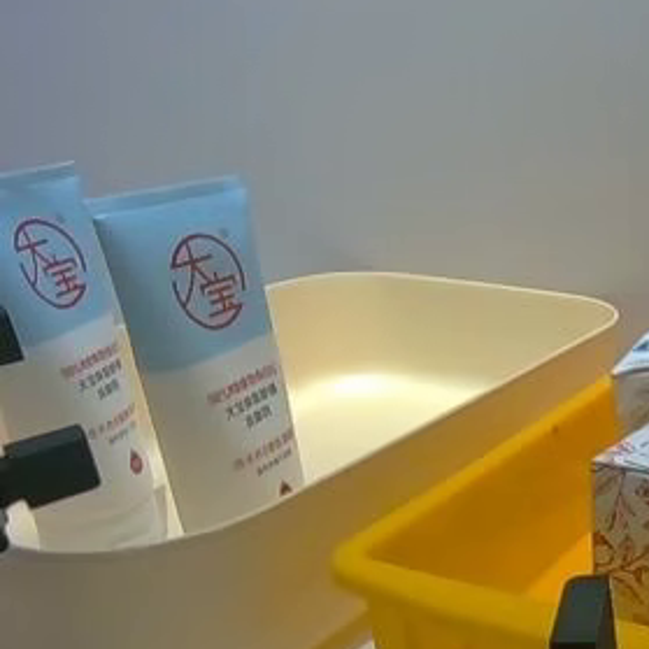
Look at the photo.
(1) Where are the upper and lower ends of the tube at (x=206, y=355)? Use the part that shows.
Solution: (x=166, y=182) and (x=245, y=519)
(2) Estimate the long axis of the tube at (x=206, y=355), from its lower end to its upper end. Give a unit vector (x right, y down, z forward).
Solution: [-0.13, -0.94, -0.30]
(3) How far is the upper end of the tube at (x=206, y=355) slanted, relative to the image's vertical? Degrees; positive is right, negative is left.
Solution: -13
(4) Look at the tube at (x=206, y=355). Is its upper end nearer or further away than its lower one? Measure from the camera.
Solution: Nearer.
